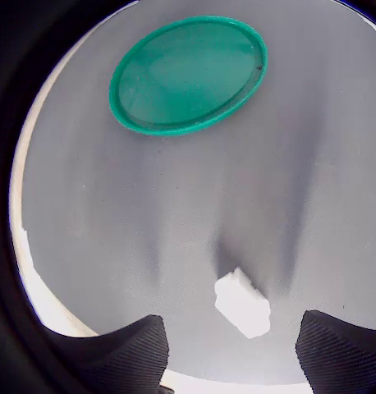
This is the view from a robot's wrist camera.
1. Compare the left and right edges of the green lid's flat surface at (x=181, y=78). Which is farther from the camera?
Left
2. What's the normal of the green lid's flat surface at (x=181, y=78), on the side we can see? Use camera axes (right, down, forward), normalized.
(-0.23, 0.03, -0.97)
